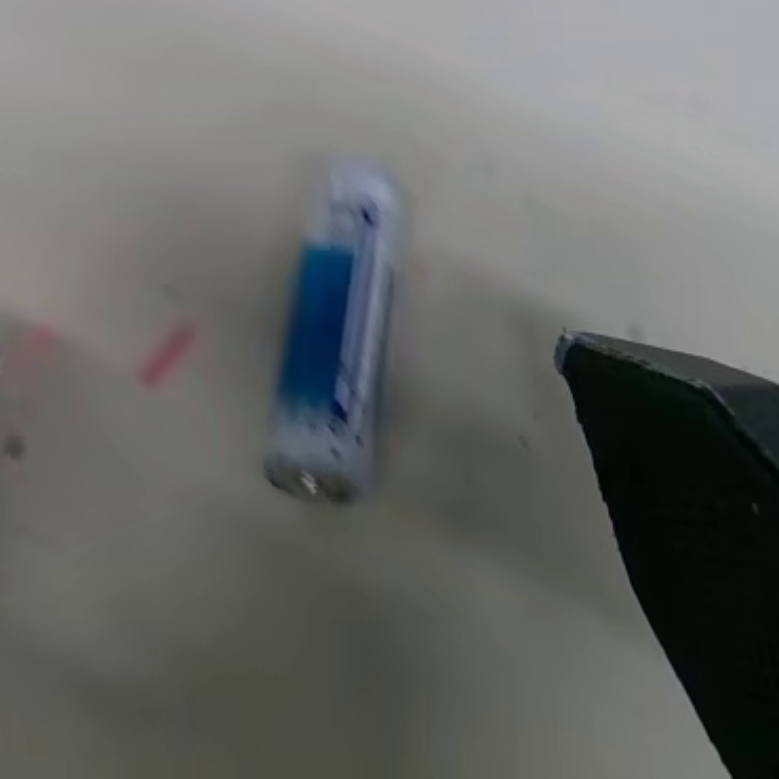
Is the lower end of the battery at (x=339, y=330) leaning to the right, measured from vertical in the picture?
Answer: no
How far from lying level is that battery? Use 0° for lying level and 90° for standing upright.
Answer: 1 deg
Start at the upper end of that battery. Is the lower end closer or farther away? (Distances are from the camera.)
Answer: closer
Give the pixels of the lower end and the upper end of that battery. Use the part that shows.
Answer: (x=314, y=499) and (x=363, y=162)
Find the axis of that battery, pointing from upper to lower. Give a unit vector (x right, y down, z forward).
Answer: [-0.10, 0.86, -0.49]
